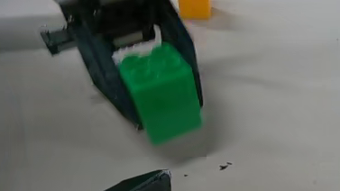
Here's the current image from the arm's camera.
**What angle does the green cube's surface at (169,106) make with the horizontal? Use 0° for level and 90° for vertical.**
85 degrees

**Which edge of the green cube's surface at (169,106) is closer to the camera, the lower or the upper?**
The upper edge

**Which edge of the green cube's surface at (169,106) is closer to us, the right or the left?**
The left edge

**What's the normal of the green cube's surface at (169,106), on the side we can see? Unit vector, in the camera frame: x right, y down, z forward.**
[0.26, 0.49, -0.83]

